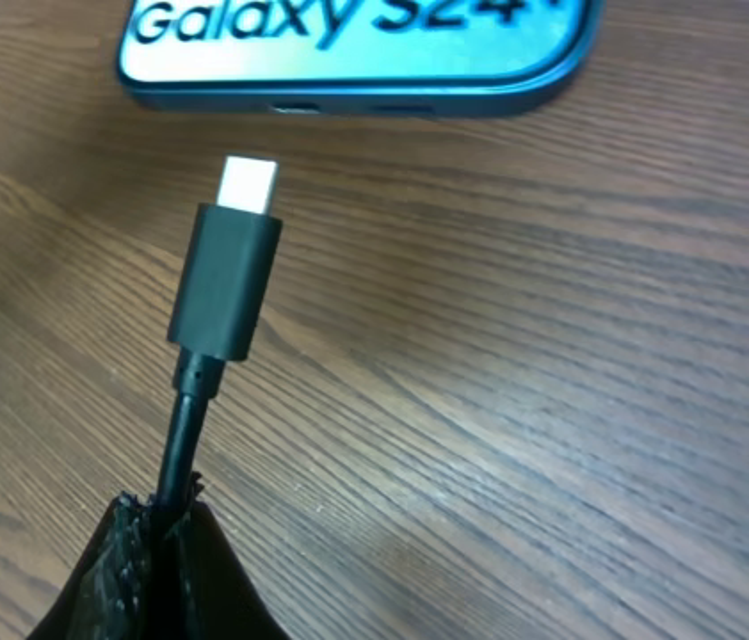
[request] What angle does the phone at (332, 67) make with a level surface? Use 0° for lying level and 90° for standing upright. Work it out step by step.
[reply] Ends: right (584, 72); left (117, 63)
Axis, left to right (right, down, forward): [0.96, 0.23, -0.18]
Up: [-0.12, -0.34, -0.93]
Result: 1 degree
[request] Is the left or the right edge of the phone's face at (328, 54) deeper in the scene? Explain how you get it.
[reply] Normal (right, down, forward): [-0.15, -0.19, -0.97]
Result: The left edge
